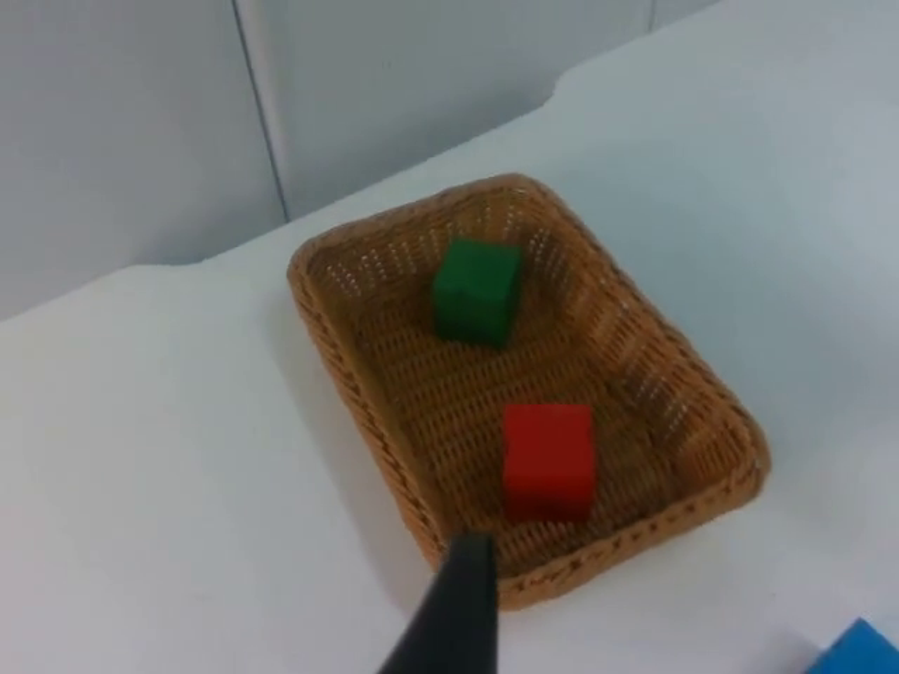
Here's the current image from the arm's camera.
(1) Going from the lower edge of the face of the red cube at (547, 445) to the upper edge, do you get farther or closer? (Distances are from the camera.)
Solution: farther
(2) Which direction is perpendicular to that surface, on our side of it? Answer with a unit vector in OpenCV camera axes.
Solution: x=-0.04, y=-0.63, z=-0.77
